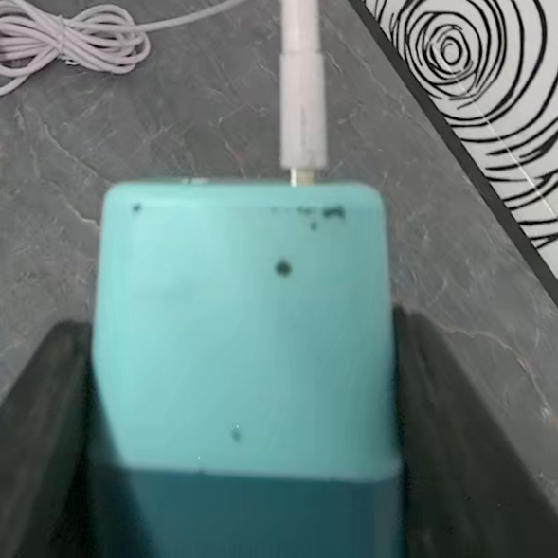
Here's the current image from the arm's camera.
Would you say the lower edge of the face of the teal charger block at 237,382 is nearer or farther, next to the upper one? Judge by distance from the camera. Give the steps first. Normal (right, down, forward): (0.00, 0.07, -1.00)
Result: Farther
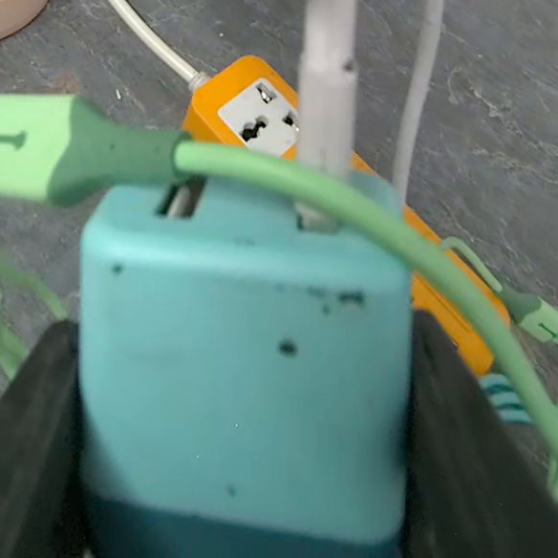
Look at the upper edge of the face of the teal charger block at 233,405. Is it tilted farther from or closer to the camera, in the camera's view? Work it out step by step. Normal (right, down, forward): (-0.06, 0.43, -0.90)
Result: Closer
